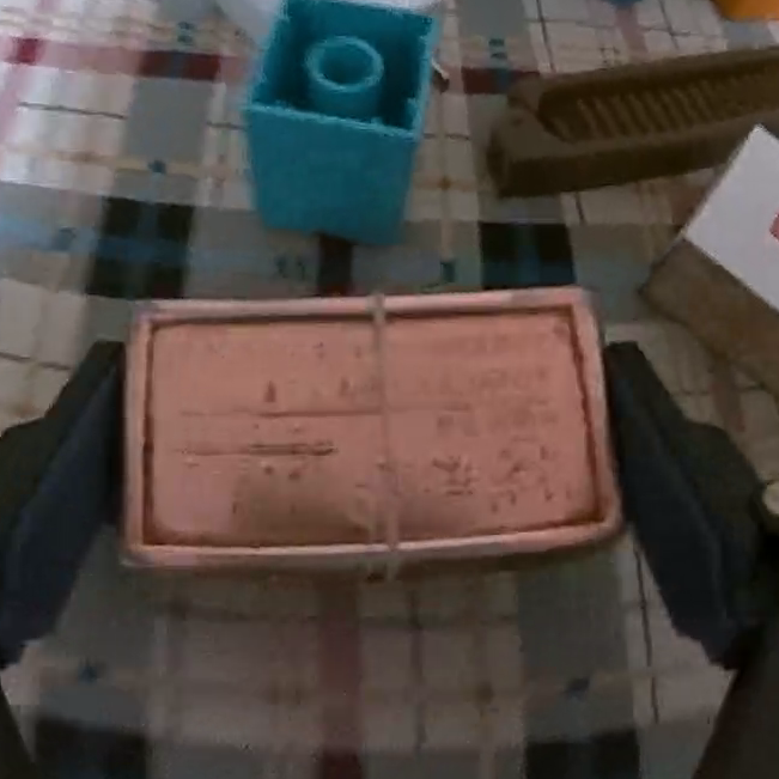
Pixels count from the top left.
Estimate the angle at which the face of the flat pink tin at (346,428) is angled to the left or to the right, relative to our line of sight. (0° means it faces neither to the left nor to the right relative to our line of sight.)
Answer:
2° to the right
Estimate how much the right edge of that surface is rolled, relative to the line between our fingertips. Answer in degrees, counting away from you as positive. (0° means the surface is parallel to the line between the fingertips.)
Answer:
2
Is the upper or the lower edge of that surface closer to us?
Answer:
the lower edge
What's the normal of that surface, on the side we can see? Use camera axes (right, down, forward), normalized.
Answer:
[0.08, -0.33, -0.94]
